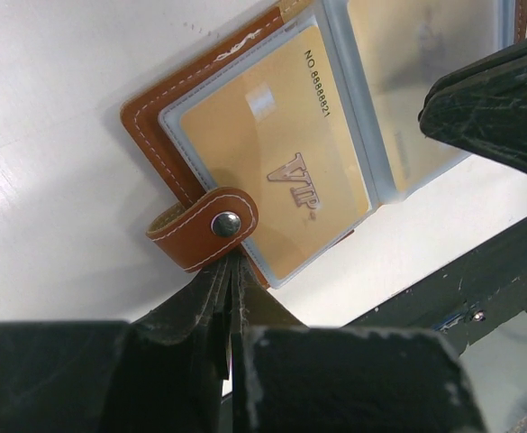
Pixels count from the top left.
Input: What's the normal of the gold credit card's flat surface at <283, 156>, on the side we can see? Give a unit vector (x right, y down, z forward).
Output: [0.45, 0.39, -0.80]
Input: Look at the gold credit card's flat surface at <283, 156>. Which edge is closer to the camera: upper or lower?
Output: Upper
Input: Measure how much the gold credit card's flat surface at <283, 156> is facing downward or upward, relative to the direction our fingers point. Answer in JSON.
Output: {"direction": "up", "degrees": 25}
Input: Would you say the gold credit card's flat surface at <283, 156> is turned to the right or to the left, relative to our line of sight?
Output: Right
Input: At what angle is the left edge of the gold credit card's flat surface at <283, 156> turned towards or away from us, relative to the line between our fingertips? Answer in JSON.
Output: {"direction": "towards", "degrees": 25}
